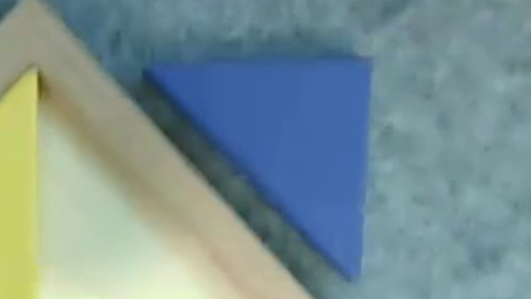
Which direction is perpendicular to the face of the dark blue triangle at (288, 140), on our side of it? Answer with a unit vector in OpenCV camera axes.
x=0.23, y=-0.06, z=-0.97
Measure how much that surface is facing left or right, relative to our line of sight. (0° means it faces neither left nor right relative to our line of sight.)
right by 15 degrees
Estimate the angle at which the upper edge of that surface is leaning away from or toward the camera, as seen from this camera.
away by 4 degrees
